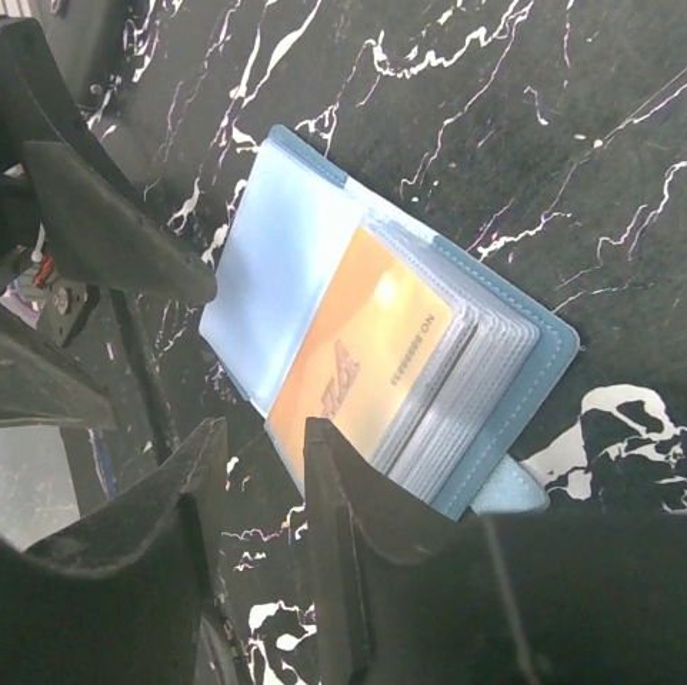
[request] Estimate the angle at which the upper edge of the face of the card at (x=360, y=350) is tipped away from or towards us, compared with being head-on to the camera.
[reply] away from us by 6 degrees
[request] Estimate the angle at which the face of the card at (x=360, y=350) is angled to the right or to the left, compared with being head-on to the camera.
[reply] to the left by 50 degrees
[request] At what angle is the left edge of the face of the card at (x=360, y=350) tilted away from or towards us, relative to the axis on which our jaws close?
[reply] away from us by 59 degrees
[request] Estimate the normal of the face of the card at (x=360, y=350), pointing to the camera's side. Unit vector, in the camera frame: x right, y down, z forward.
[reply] x=-0.79, y=-0.07, z=-0.62
